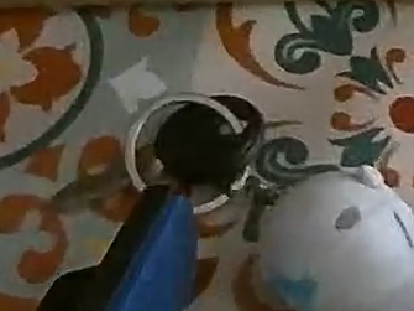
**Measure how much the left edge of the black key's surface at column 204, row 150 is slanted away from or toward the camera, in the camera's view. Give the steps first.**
Normal (right, down, forward): [-0.21, -0.48, -0.85]
Result: away by 14 degrees

